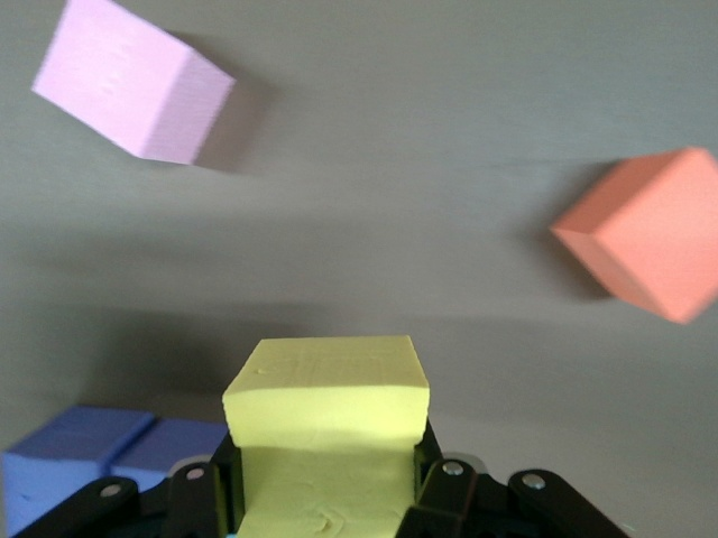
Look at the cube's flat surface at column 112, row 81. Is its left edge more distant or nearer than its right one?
More distant.
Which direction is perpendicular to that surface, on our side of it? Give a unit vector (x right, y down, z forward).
(-0.09, 0.17, -0.98)
